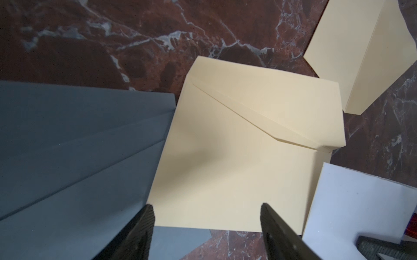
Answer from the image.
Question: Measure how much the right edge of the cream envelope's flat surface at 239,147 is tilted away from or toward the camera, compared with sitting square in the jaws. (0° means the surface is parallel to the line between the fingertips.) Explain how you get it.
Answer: Normal (right, down, forward): [0.40, 0.06, -0.92]
Line between the fingertips: [1.00, 0.00, 0.00]
Result: 23 degrees away

